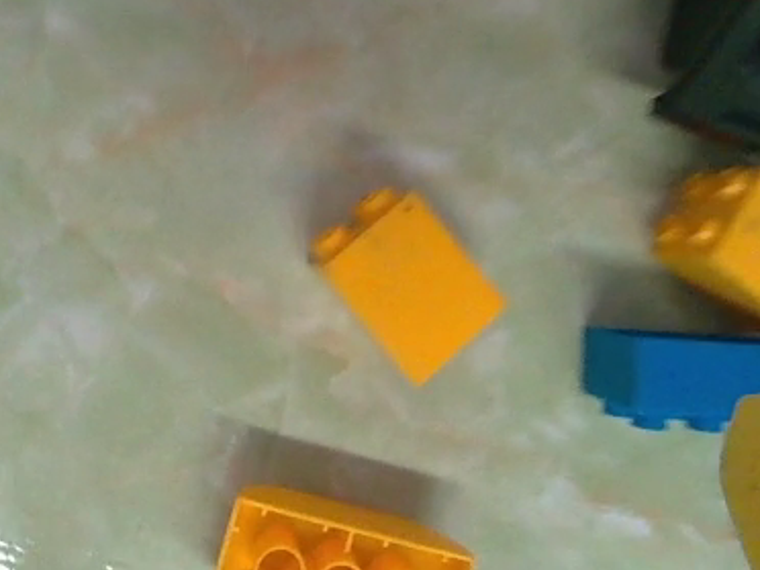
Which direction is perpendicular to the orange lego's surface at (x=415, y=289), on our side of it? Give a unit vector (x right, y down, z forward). x=0.18, y=0.07, z=-0.98
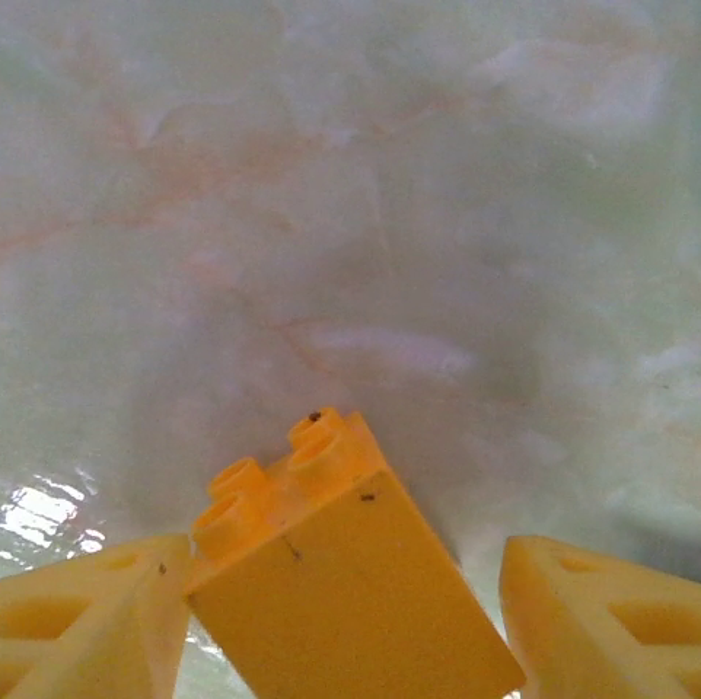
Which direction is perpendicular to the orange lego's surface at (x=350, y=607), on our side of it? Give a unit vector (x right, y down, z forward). x=0.09, y=0.10, z=-0.99
